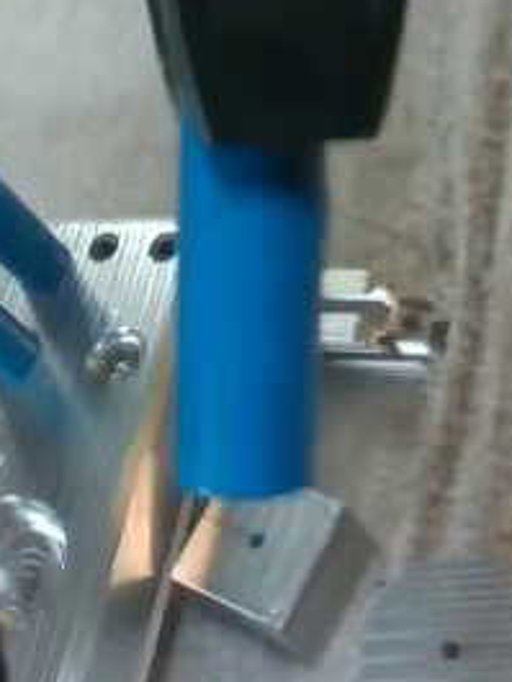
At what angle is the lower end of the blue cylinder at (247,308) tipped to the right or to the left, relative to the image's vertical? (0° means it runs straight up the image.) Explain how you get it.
Ends: lower (241,497); upper (252,124)
Result: left by 2 degrees
